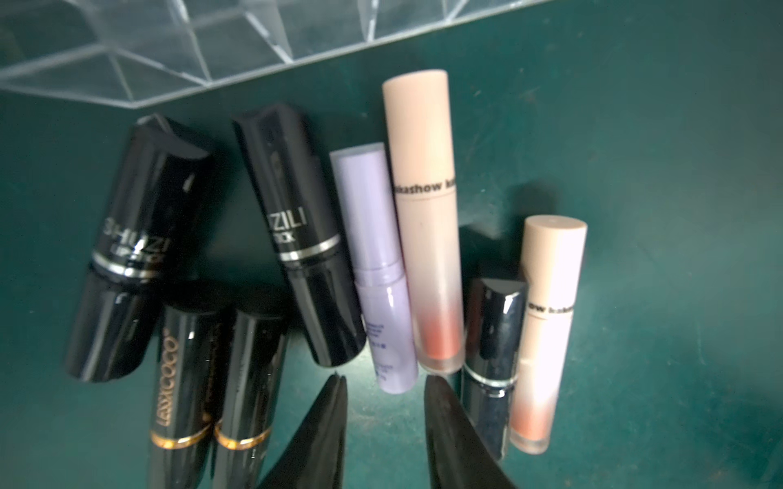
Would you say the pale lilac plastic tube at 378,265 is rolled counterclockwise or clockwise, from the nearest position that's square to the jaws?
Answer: CCW
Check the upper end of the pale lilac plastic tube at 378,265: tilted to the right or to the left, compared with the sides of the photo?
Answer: left
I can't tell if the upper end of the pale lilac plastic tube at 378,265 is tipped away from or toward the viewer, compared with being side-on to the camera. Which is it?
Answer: toward
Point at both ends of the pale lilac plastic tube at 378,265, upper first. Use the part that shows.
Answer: 358,146 and 400,392
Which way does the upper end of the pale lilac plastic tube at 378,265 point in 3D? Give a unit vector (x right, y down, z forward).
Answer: x=-0.16, y=-0.94, z=-0.29
